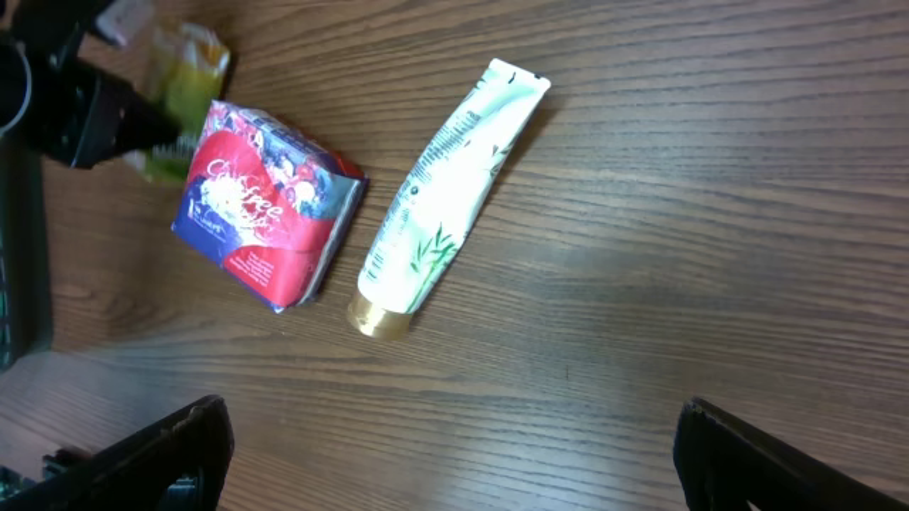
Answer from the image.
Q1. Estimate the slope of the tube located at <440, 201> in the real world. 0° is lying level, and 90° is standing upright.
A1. 0°

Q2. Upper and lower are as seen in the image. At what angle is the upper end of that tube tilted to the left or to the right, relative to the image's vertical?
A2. right by 30°

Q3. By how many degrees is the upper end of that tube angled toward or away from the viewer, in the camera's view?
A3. toward by 11°

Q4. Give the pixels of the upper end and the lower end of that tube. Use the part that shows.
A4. <519, 62> and <365, 334>

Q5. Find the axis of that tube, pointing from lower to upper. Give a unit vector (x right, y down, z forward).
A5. [0.50, -0.83, -0.25]

